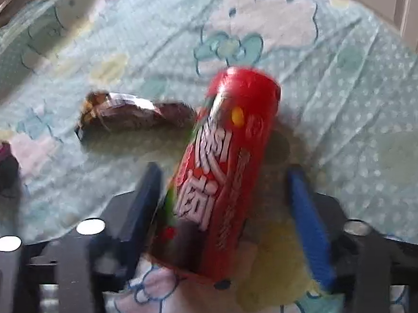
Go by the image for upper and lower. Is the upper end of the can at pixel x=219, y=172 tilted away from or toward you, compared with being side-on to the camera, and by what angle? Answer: 19 deg away from me.
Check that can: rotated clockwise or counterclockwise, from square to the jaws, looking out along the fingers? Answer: Clockwise.
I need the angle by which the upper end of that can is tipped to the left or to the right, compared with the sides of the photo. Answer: 15 deg to the right.
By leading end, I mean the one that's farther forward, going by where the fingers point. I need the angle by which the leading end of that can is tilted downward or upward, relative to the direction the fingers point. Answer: 44 deg upward.
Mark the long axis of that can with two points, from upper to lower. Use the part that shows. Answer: x=247, y=67 and x=190, y=276
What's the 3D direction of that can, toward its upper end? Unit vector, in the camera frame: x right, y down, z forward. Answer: (0.26, -0.91, 0.32)
